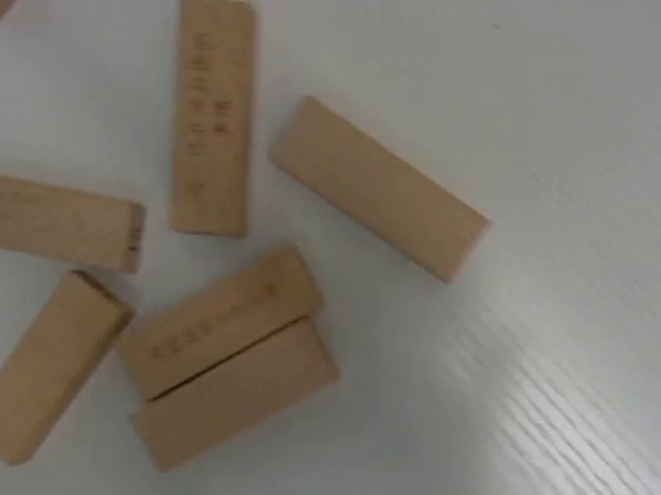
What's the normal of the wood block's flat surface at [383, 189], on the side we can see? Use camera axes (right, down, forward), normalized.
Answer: x=-0.11, y=-0.11, z=-0.99
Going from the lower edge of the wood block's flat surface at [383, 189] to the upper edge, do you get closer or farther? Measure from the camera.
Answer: Farther.
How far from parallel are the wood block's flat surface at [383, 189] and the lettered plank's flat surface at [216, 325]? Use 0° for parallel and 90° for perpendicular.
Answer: 1°.
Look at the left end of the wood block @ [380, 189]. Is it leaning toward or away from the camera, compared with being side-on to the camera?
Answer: Away.
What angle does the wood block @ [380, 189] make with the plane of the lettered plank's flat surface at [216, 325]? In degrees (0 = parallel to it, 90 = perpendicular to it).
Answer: 1°.
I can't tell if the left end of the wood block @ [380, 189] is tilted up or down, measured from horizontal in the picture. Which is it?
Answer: Up.
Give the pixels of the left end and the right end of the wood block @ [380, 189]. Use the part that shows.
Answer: [286, 123] and [469, 253]
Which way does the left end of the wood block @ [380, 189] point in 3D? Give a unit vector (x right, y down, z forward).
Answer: x=-0.81, y=-0.56, z=0.15
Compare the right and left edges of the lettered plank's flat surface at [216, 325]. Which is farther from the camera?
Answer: Left.
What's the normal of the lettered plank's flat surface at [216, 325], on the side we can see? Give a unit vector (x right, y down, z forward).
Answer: x=-0.09, y=-0.10, z=-0.99
